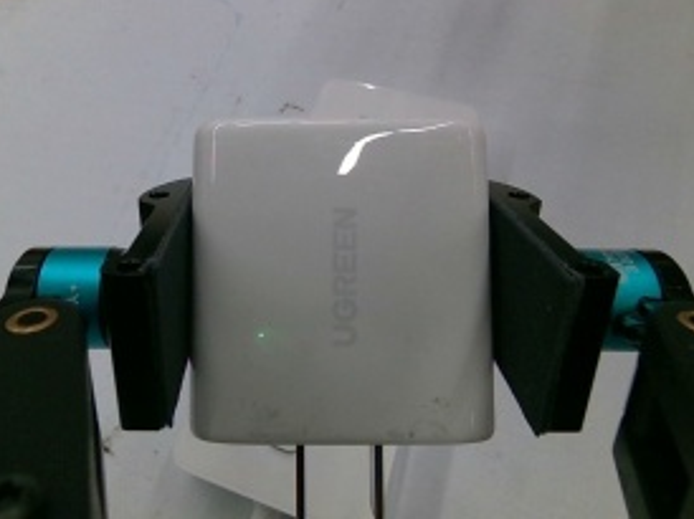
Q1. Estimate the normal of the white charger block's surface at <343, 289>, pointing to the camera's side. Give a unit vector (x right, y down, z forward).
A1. [0.08, 0.00, -1.00]

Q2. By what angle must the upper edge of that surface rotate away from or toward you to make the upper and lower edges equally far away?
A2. Turn it 3 degrees away from me.

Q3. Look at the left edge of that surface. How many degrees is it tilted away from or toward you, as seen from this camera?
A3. 4 degrees toward me.

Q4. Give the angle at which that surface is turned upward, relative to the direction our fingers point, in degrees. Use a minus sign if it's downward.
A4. 22

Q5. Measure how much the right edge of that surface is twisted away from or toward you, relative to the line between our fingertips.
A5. 2 degrees toward me.

